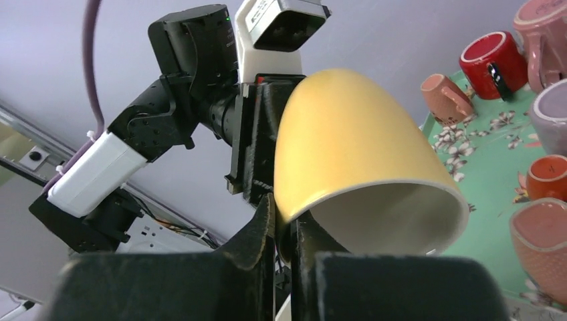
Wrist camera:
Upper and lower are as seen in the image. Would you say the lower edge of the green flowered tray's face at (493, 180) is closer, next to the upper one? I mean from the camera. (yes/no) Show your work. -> Normal (right, down, forward): (-0.71, -0.59, -0.38)
Result: Yes.
